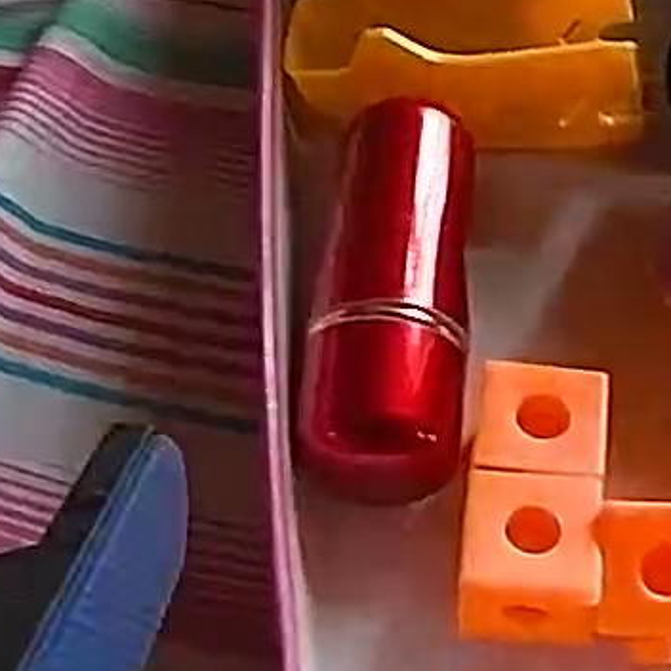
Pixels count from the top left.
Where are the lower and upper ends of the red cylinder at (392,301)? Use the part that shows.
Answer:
(374,503) and (411,98)
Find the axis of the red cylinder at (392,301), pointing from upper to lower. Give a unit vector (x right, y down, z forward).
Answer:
x=-0.11, y=0.85, z=-0.51
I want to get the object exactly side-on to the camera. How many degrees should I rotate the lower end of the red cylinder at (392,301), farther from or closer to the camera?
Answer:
turn it 34 deg farther from the camera
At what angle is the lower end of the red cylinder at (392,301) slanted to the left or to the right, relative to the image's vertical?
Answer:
5 deg left
